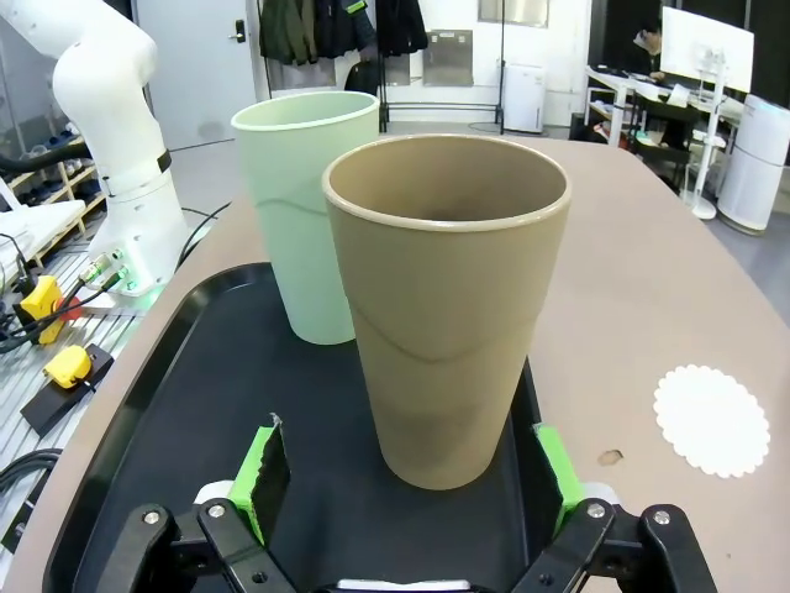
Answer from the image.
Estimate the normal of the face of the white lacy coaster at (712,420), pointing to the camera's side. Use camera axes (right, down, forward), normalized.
x=-0.04, y=-0.80, z=-0.60

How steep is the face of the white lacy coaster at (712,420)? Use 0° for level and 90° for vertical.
0 deg

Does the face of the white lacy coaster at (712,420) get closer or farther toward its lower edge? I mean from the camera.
closer

